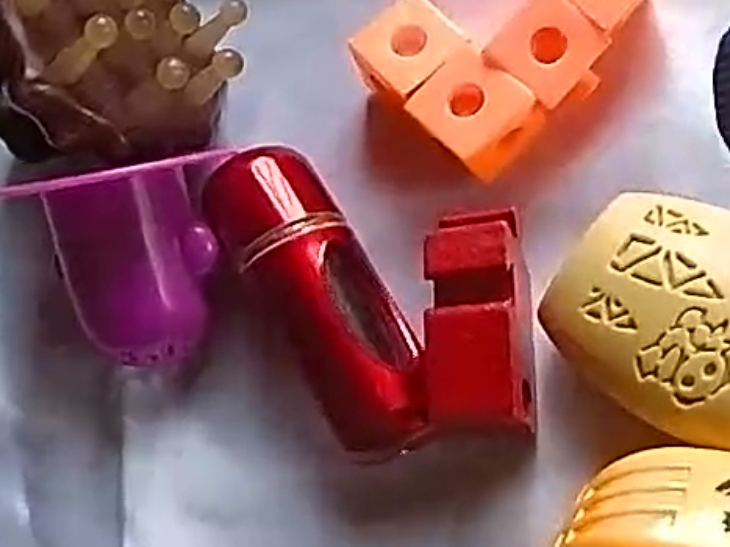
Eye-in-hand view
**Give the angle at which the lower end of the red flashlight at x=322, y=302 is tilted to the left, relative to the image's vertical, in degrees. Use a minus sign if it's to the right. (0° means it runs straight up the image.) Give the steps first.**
Ends: lower x=407, y=449; upper x=242, y=150
Result: -29

